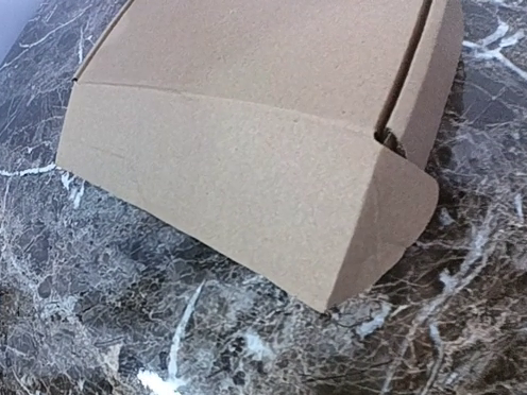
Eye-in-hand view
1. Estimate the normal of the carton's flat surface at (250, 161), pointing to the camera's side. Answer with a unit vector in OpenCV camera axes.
x=-0.53, y=-0.12, z=-0.84
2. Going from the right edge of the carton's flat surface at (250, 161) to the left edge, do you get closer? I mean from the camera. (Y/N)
N
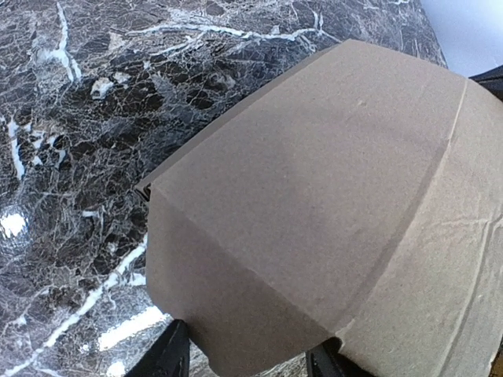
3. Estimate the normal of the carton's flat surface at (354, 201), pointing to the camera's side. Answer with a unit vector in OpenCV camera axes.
x=-0.11, y=-0.58, z=-0.81
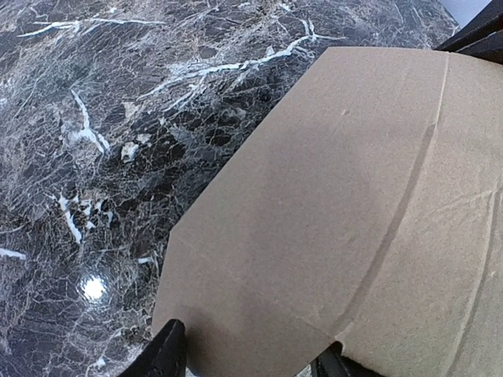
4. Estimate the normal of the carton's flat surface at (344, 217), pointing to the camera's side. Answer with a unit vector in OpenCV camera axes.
x=-0.35, y=-0.58, z=-0.73
